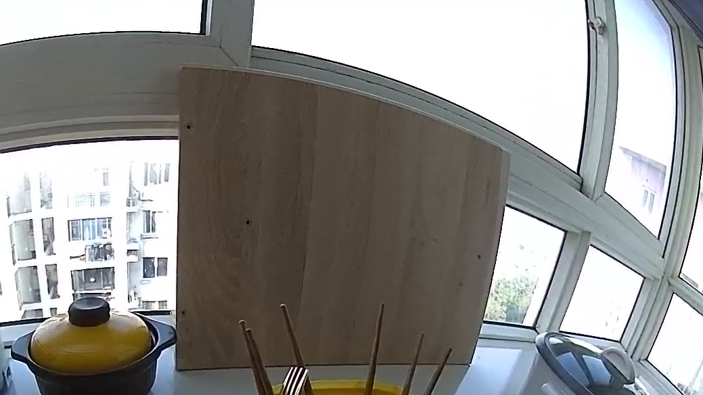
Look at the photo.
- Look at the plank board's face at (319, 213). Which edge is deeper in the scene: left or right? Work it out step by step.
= Normal (right, down, forward): [0.49, 0.06, -0.87]
Result: right
